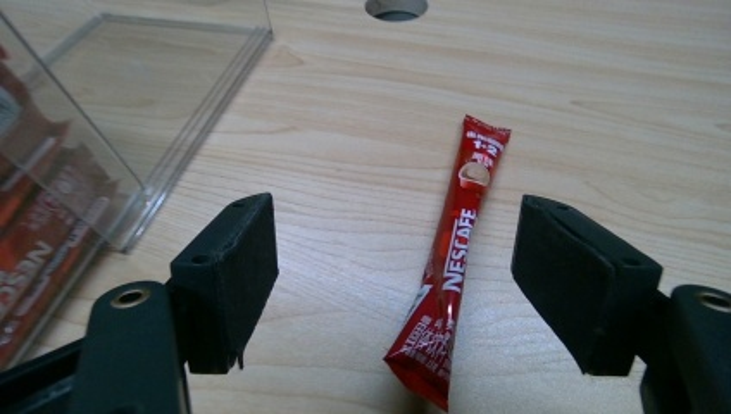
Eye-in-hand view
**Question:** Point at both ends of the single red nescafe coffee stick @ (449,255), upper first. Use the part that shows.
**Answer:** (486,119) and (409,397)

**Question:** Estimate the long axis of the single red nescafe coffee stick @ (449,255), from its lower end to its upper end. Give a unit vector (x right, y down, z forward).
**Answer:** x=0.35, y=-0.74, z=0.57

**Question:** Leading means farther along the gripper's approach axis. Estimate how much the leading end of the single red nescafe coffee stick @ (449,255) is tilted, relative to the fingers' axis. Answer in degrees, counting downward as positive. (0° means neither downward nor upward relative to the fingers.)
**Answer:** -34

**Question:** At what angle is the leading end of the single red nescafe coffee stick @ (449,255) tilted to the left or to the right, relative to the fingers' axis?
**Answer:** right by 25 deg

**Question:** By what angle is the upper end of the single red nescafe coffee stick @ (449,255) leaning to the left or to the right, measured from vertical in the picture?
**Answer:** right by 16 deg

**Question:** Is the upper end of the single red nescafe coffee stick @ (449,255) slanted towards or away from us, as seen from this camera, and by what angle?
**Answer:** away by 38 deg

